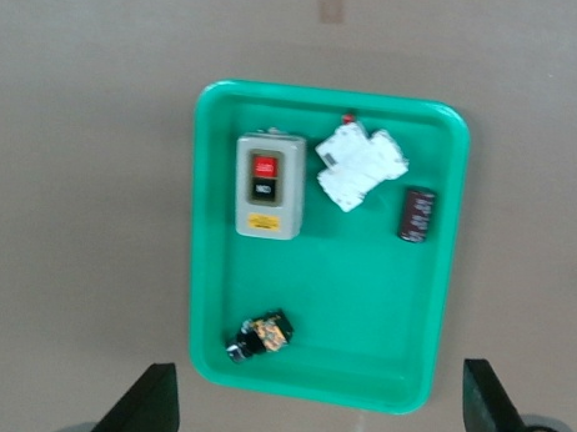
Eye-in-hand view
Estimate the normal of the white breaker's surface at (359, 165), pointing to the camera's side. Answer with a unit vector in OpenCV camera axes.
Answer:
[-0.26, 0.22, -0.94]
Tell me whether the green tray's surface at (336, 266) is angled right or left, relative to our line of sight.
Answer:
Left.
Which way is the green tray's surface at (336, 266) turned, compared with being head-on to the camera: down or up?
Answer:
Down.
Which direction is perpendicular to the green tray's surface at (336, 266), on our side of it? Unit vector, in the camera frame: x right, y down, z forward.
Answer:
[-0.25, 0.28, -0.93]
